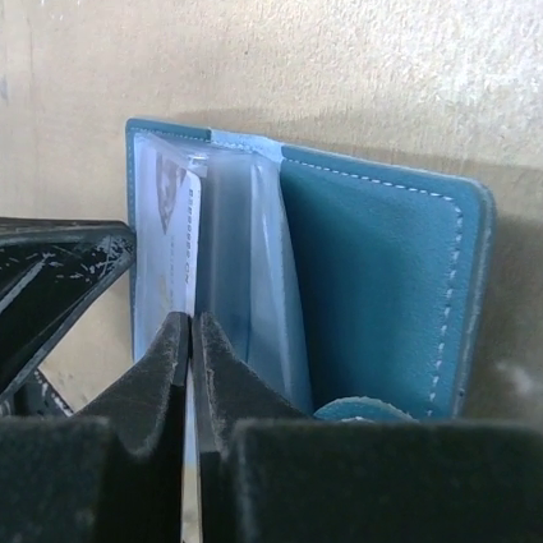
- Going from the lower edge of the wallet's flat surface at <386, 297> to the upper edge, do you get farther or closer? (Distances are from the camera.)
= Closer
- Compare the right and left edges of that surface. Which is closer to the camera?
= The right edge
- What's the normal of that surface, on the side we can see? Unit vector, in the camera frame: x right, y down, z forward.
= [-0.80, 0.16, -0.58]
